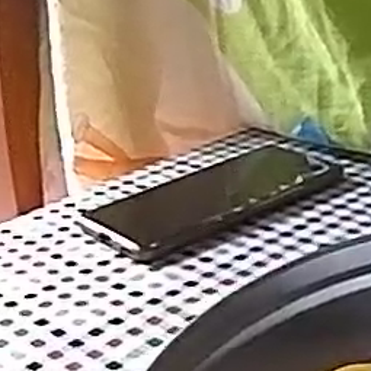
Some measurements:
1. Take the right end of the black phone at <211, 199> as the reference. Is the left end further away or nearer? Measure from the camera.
Nearer
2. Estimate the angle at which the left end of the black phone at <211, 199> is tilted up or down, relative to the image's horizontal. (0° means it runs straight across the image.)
Down by 20 deg
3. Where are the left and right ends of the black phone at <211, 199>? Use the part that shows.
<87, 246> and <337, 154>
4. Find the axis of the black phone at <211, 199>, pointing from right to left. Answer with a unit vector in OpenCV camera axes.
[-0.84, 0.28, -0.47]
